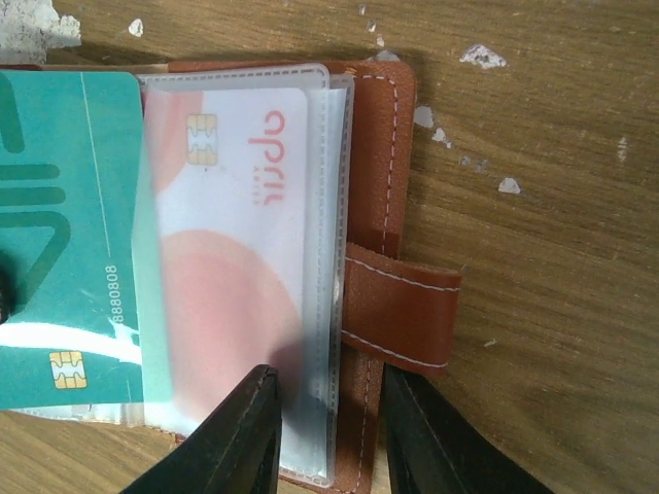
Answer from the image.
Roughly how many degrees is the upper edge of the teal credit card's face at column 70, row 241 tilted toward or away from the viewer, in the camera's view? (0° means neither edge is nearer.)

Toward the viewer by 15°

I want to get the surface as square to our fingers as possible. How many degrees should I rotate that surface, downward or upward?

Turn it downward by 13°

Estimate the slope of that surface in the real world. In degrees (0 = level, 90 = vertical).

18°

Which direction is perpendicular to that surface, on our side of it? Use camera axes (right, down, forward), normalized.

[0.01, 0.23, -0.97]

